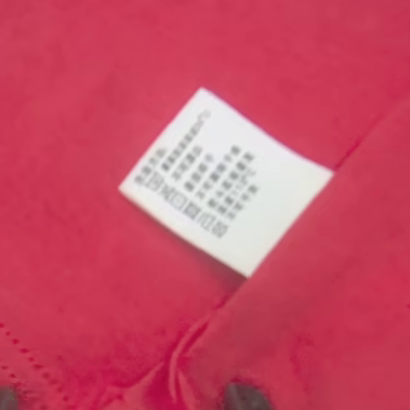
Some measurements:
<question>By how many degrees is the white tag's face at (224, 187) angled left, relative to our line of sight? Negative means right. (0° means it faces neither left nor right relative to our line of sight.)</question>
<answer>-2</answer>
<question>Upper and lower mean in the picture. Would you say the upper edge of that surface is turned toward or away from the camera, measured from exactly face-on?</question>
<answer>away from the camera</answer>
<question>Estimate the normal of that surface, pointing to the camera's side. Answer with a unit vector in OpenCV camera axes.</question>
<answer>(0.00, -0.34, -0.94)</answer>
